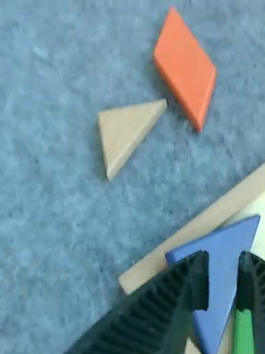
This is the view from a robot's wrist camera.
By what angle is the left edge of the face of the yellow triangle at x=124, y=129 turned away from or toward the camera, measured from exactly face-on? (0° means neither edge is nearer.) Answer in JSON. {"direction": "away", "degrees": 11}
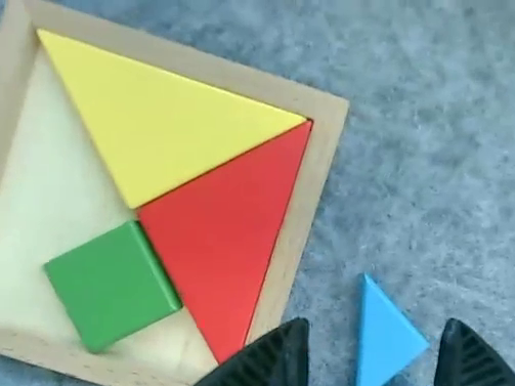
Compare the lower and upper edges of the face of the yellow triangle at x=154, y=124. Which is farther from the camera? Upper.
